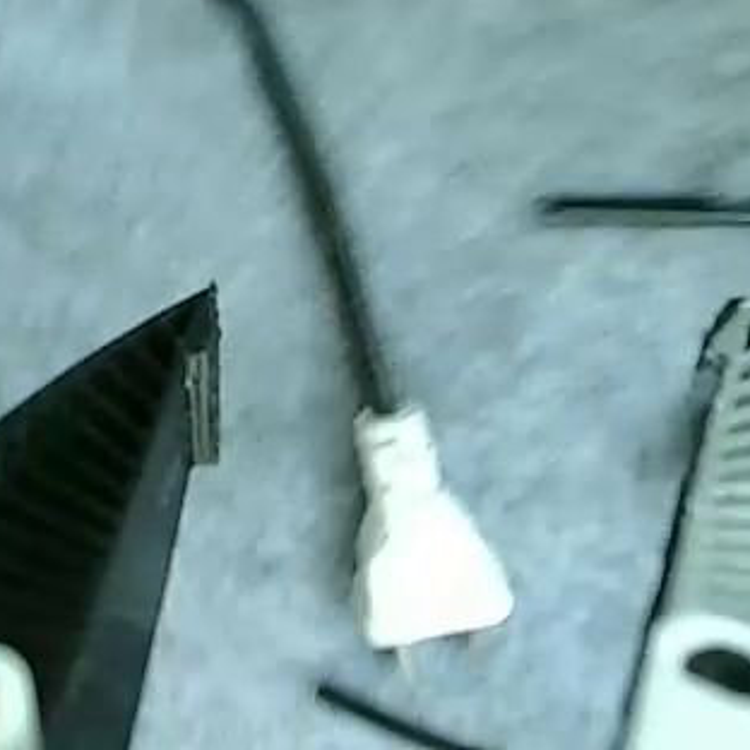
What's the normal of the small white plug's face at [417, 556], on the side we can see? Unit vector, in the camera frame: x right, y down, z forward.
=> [0.14, 0.38, -0.91]
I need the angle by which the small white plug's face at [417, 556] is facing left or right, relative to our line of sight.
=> 11° right.
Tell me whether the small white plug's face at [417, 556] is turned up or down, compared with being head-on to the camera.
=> Down.
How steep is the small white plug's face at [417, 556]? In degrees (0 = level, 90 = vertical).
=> 5°.
